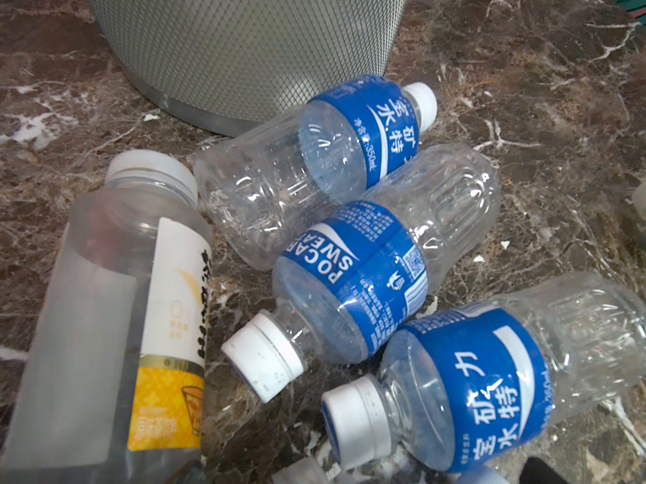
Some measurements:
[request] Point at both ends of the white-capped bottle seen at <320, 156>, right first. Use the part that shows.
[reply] <433, 92> and <211, 217>
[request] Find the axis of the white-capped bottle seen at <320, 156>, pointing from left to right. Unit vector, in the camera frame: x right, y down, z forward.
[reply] (0.79, -0.51, 0.35)
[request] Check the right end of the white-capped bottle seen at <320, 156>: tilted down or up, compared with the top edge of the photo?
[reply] up
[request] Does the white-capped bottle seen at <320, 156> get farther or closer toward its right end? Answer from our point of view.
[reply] farther
